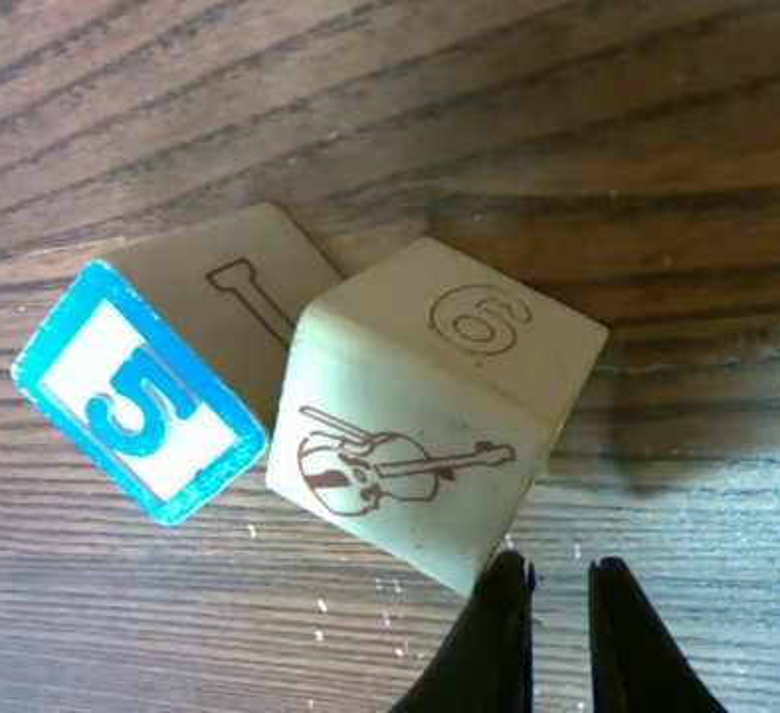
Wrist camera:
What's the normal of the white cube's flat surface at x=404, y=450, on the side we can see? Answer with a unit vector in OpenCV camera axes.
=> [-0.46, 0.41, -0.79]
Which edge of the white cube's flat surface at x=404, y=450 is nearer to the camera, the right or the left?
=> Right.
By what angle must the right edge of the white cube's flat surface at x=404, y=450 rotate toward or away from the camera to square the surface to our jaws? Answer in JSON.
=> {"turn": "away", "degrees": 13}
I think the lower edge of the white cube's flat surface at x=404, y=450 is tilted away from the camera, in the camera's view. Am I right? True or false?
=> True.
